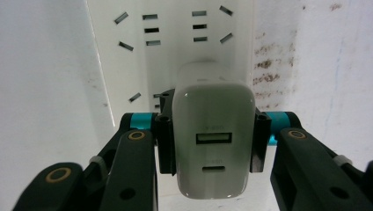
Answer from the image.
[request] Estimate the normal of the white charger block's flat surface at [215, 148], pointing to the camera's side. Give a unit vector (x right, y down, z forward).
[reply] x=0.05, y=0.35, z=-0.94
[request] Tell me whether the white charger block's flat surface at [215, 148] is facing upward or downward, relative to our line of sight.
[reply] down
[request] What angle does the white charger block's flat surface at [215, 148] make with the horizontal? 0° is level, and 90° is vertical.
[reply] 4 degrees
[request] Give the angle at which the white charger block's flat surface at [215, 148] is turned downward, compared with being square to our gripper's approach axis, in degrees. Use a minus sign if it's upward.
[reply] 3
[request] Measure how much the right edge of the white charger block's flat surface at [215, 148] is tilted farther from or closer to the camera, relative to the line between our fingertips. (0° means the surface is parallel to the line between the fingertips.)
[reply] farther by 2 degrees
